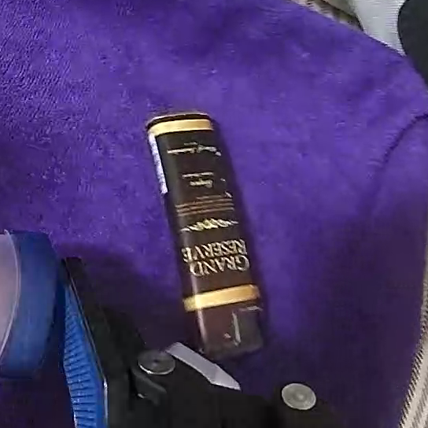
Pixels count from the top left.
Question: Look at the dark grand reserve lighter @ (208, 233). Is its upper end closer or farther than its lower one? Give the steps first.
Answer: Ends: upper (177, 110); lower (230, 357)
Axis, lower to upper (right, down, forward): (-0.24, -0.92, 0.32)
Result: farther

